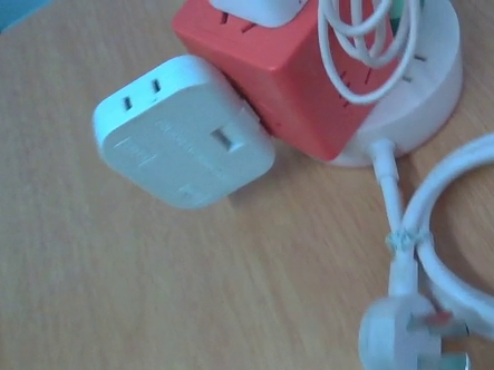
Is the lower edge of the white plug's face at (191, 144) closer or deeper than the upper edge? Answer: deeper
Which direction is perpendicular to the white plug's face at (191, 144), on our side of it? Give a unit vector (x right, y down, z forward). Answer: [0.26, 0.74, -0.62]
